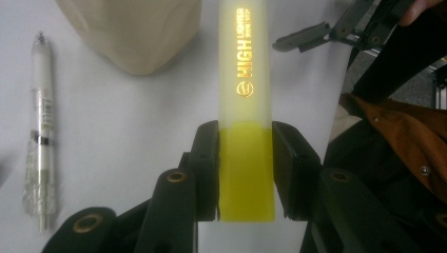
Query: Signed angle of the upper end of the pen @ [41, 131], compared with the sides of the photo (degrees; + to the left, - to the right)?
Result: -1
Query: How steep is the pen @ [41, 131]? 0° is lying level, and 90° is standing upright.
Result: 0 deg
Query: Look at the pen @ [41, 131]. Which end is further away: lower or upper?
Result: upper
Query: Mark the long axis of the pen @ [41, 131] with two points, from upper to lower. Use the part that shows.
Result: [42, 32] and [40, 231]
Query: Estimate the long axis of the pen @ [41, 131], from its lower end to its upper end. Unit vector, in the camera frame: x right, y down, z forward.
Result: x=-0.24, y=-0.92, z=0.31
